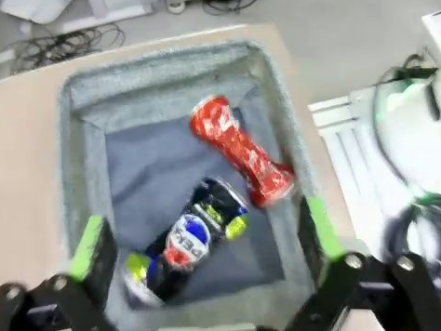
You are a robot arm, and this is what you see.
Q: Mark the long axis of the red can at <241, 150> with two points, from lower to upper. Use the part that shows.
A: <283, 196> and <198, 104>
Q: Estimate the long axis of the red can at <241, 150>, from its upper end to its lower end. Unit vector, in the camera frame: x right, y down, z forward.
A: x=0.65, y=0.74, z=-0.19
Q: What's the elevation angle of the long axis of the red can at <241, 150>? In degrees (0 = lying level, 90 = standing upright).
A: 1°
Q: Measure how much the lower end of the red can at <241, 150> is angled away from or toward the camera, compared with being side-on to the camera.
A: 11° toward
